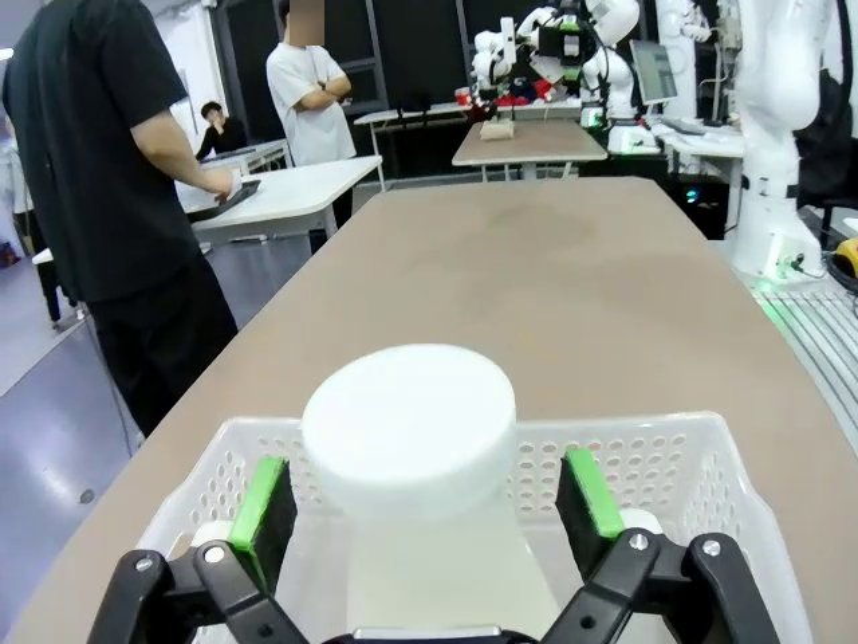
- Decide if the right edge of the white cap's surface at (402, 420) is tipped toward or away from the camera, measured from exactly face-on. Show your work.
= Normal (right, down, forward): (-0.15, -0.86, -0.48)
Result: Toward
